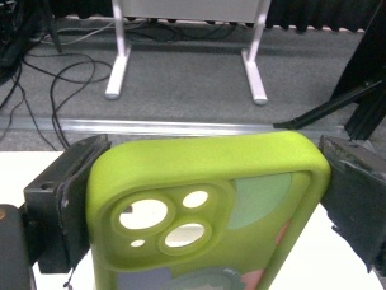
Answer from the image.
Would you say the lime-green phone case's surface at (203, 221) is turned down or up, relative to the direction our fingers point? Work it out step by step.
Normal (right, down, forward): x=0.26, y=0.56, z=-0.79
Fingers: x=-0.04, y=-0.34, z=0.94
Result: Down.
